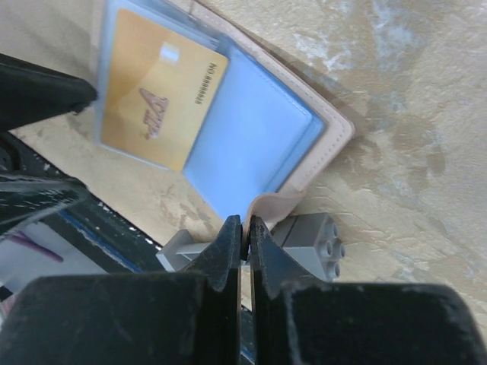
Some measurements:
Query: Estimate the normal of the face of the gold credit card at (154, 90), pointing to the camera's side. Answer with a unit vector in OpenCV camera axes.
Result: [-0.12, 0.62, -0.78]
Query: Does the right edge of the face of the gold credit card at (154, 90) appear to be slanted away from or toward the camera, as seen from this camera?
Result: Toward.
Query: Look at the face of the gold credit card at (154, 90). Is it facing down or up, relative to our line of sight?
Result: Down.
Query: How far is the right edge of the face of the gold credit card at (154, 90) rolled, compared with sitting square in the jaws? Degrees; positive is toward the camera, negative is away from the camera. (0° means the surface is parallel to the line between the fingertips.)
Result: 6
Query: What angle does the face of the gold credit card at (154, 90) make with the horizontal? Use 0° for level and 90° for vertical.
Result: 20 degrees.
